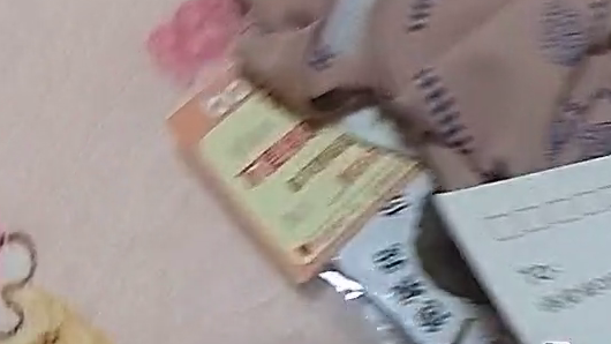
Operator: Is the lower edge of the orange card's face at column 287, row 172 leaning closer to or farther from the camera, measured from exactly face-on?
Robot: Closer to the camera
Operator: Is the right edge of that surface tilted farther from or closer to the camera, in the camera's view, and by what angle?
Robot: Closer to the camera by 4°
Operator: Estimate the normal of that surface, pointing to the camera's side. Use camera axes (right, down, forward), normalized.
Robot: [-0.04, -0.37, -0.93]
